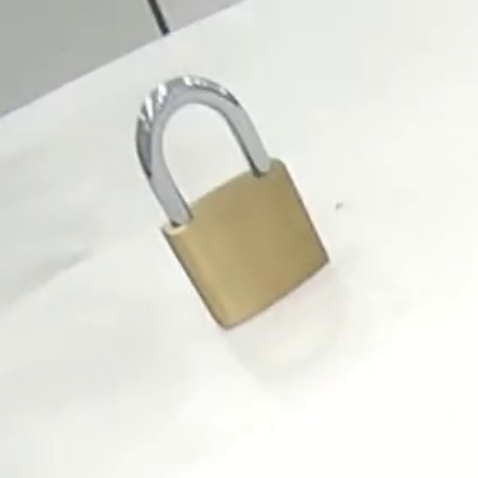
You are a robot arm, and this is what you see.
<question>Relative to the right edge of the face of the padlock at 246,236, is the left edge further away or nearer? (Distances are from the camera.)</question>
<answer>nearer</answer>
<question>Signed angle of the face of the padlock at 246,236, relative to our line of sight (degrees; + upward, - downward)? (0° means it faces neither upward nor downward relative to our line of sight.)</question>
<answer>-4</answer>
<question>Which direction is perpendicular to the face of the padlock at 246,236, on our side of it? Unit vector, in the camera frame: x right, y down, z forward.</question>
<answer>[0.39, 0.07, -0.92]</answer>
